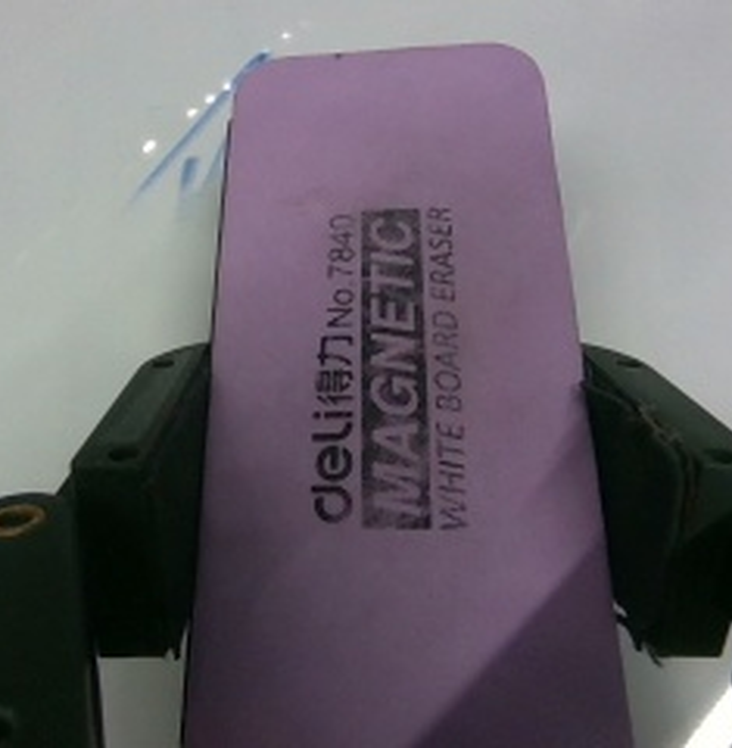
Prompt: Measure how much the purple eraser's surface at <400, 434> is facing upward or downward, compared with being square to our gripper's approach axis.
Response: 37 degrees up

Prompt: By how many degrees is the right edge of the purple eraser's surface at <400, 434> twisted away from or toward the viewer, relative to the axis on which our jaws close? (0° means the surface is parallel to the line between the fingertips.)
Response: 4 degrees toward

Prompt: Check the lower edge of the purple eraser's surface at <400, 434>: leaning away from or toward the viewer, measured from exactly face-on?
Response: Toward

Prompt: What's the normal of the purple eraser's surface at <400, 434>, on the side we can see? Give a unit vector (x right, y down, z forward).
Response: x=-0.02, y=-0.34, z=-0.94

